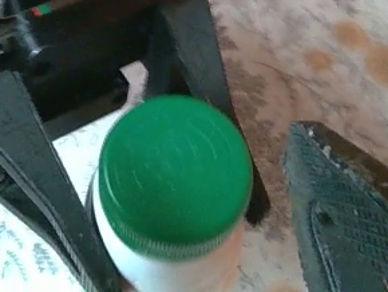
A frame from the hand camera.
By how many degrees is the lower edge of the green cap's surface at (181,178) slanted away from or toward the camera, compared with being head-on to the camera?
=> toward by 21°
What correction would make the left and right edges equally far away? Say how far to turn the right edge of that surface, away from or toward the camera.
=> turn it toward the camera by 4°
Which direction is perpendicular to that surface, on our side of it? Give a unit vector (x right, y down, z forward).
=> [0.08, -0.40, -0.91]
